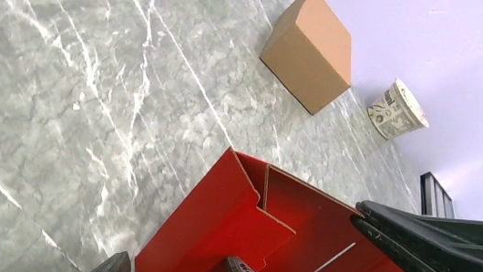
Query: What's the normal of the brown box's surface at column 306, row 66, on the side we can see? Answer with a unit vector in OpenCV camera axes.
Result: (-0.22, 0.52, -0.83)
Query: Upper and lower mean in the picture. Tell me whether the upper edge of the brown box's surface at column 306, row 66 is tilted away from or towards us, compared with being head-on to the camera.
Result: Towards us.
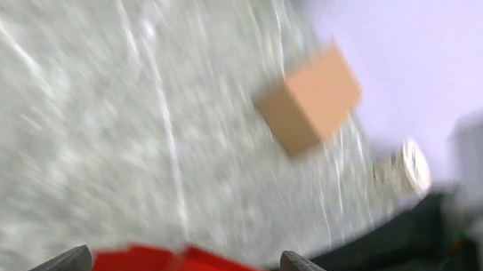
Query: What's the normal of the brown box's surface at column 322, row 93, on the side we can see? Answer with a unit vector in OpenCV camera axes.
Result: (0.67, -0.42, -0.61)
